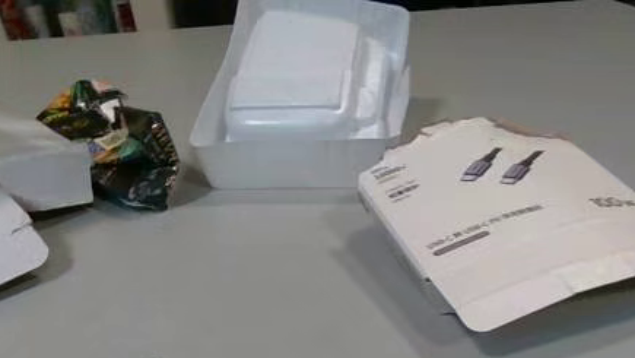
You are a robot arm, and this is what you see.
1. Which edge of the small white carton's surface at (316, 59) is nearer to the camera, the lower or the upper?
the lower edge
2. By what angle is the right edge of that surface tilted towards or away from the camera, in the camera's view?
away from the camera by 7 degrees
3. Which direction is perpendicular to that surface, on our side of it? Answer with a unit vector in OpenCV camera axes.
x=0.06, y=-0.74, z=-0.67
